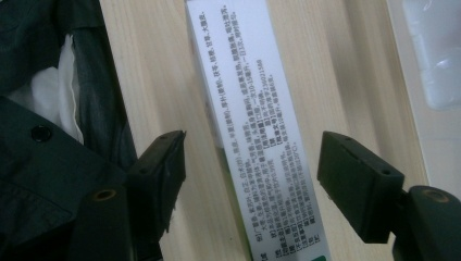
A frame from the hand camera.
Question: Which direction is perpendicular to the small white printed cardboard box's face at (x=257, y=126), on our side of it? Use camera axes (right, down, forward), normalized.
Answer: [0.10, 0.00, -1.00]

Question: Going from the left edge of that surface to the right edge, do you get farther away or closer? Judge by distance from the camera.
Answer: Farther away

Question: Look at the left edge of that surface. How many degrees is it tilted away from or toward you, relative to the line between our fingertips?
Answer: 5 degrees toward

